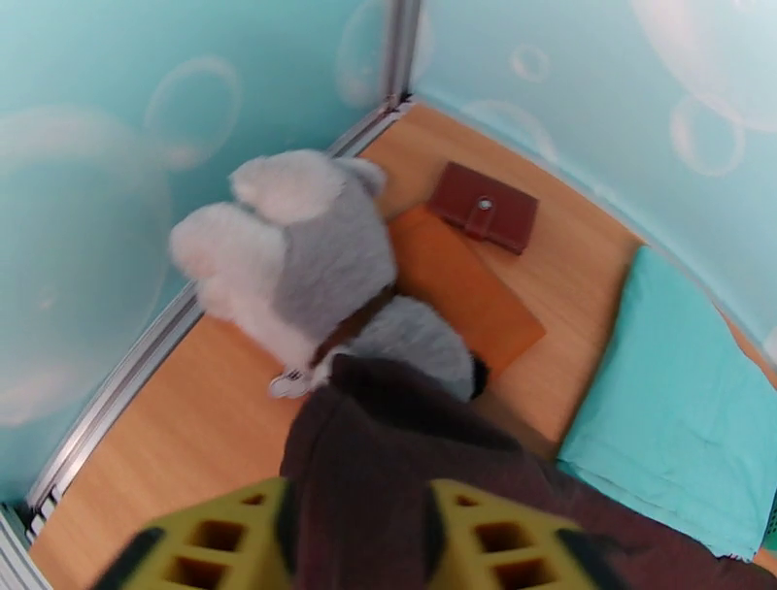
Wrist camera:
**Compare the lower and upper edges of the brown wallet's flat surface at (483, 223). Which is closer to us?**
the lower edge

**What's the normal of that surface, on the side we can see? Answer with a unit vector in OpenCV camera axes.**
(0.03, -0.38, -0.92)

